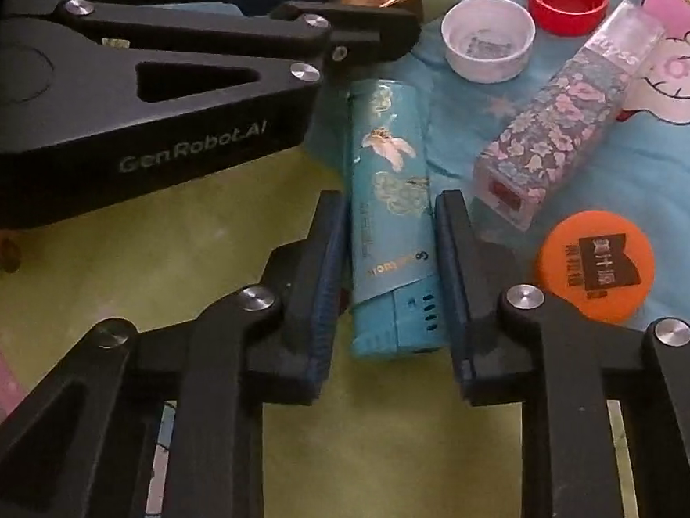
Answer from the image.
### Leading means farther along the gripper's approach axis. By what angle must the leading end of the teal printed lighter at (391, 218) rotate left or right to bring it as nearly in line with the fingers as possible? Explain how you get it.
Ends: upper (385, 79); lower (398, 356)
Axis, lower to upper (right, down, forward): [0.01, -0.91, 0.41]
Fingers: [0.09, -0.59, 0.80]
Result: turn it 3 degrees right

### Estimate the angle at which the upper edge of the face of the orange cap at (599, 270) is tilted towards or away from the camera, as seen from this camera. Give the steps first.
Normal (right, down, forward): [-0.24, -0.36, -0.90]
Result: 20 degrees away

